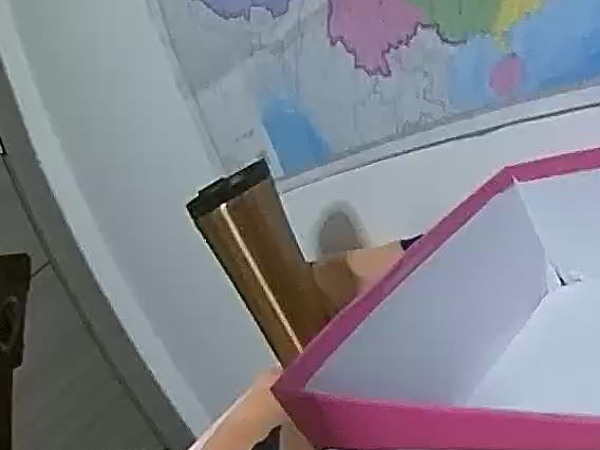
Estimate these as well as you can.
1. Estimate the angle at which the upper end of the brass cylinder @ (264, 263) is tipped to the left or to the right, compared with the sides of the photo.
28 degrees to the left
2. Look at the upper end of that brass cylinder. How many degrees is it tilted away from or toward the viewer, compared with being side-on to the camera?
16 degrees toward the viewer
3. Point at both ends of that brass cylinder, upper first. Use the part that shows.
(220, 178) and (311, 346)
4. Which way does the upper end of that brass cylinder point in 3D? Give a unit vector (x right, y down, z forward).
[-0.46, -0.85, -0.25]
